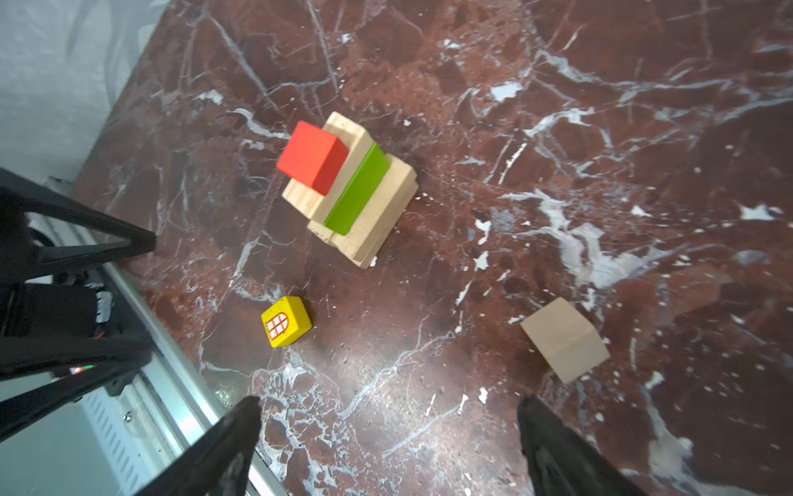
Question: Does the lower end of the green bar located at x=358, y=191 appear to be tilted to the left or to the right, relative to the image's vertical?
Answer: left

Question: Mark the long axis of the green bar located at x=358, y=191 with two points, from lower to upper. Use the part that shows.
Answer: x=333, y=231 and x=384, y=150

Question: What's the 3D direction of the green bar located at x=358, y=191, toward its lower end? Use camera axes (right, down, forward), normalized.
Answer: (-0.57, 0.82, 0.07)

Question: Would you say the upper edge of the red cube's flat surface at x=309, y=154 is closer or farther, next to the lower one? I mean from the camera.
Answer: farther

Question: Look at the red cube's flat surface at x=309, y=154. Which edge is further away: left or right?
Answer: left

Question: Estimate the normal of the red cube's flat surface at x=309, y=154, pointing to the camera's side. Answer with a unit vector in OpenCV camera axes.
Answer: (-0.33, -0.19, -0.93)

